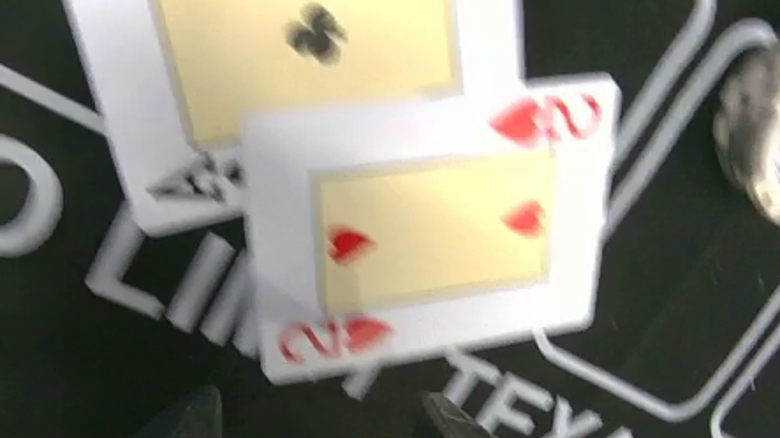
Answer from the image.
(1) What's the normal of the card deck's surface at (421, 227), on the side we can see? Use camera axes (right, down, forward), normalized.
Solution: [0.34, 0.28, -0.90]
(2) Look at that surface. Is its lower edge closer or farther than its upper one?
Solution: Farther.
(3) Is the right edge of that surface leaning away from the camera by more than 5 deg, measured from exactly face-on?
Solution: Yep.
